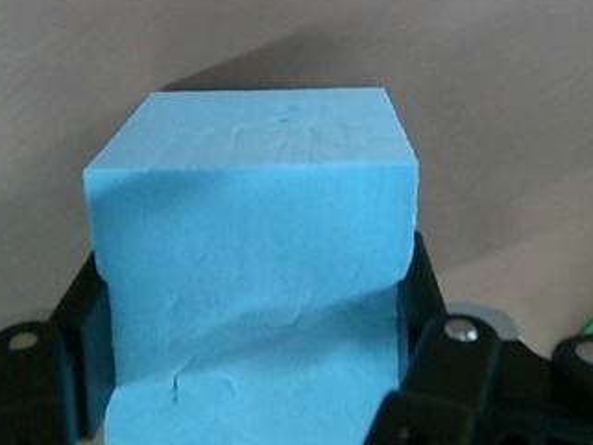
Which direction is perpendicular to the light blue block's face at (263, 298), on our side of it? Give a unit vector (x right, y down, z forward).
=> [0.01, 0.39, -0.92]
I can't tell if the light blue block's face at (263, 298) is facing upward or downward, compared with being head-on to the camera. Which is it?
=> Down.
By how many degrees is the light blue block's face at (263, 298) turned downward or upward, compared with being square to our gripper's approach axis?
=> Up by 1 degree.
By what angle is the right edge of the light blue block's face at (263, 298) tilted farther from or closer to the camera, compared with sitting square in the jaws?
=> Farther by 1 degree.
